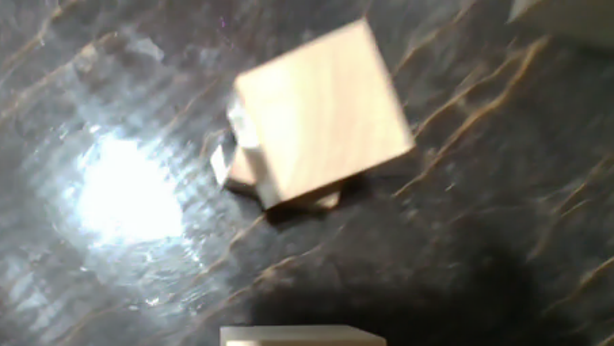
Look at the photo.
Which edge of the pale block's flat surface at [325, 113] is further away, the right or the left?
right
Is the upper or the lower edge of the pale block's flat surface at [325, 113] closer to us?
lower
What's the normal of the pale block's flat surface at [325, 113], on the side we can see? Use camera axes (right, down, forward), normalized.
[0.18, -0.07, -0.98]
